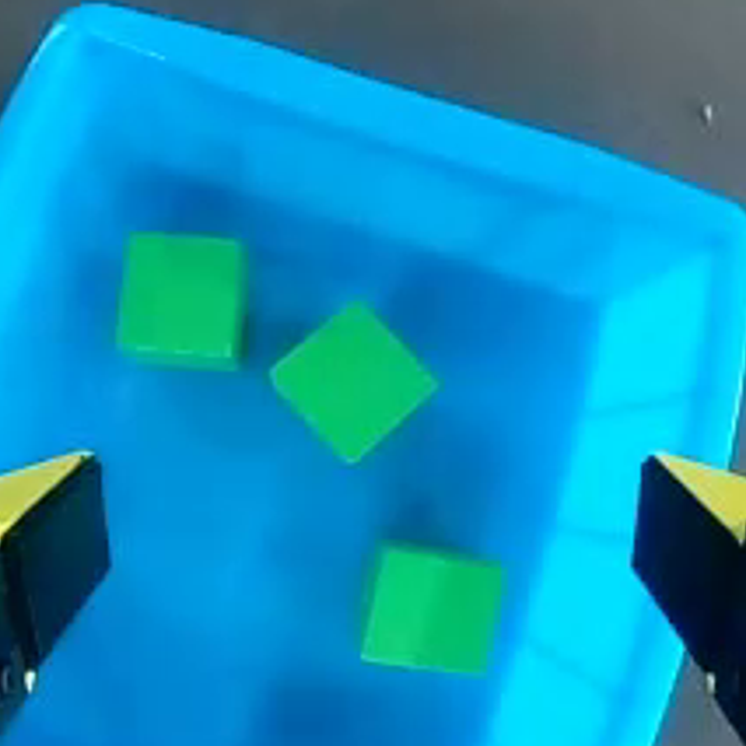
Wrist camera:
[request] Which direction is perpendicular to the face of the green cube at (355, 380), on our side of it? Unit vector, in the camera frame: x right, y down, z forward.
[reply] (0.11, -0.12, -0.99)
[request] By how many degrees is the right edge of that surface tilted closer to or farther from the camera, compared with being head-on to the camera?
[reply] 5 deg farther from the camera
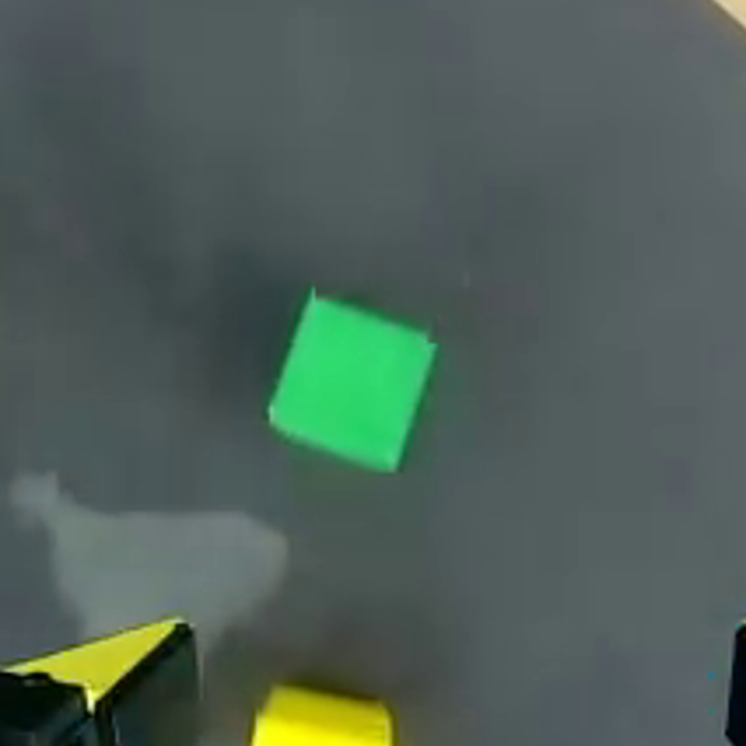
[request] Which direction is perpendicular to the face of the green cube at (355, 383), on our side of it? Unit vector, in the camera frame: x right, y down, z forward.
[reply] (0.00, -0.15, -0.99)
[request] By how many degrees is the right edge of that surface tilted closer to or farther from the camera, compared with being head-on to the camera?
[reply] 2 deg closer to the camera
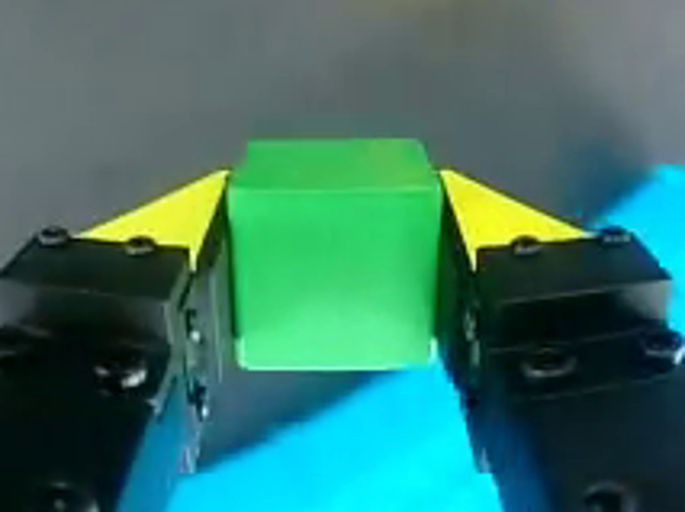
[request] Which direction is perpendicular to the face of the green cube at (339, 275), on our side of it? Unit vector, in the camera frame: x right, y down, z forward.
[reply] (-0.05, 0.43, -0.90)
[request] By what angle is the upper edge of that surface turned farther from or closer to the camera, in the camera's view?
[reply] 27 deg closer to the camera
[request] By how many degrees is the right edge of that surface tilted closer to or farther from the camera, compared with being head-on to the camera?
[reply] 3 deg closer to the camera
